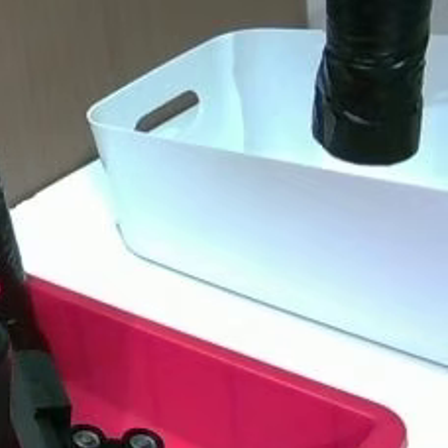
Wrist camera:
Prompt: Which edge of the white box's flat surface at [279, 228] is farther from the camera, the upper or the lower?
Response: The lower edge

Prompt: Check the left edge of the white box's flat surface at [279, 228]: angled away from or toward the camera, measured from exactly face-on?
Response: Away from the camera

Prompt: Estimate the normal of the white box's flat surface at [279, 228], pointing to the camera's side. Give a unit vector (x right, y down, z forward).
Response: [-0.57, 0.53, -0.62]

